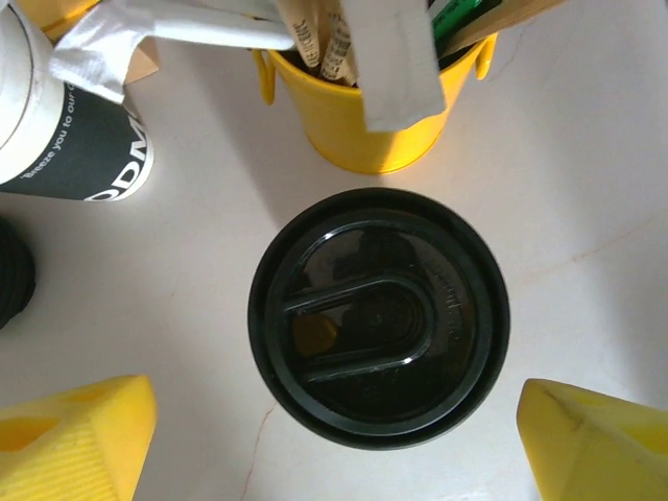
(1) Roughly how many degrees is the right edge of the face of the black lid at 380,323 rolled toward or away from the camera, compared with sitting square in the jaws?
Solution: toward by 5 deg
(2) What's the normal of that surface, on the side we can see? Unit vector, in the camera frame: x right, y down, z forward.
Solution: [-0.10, -0.04, -0.99]
